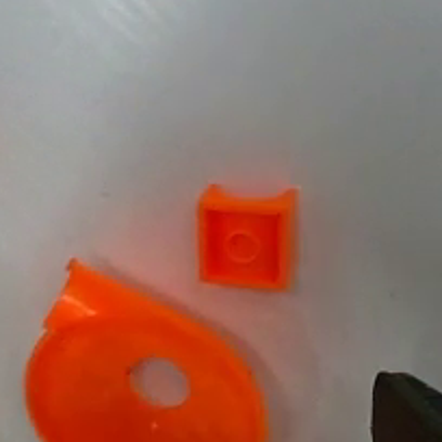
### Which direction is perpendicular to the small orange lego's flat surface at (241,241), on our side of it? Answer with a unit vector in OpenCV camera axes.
x=-0.20, y=0.37, z=-0.91

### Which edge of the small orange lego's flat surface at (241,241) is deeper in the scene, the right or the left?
the left edge

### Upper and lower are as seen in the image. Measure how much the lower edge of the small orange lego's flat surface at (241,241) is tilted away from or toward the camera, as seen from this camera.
23 degrees away from the camera

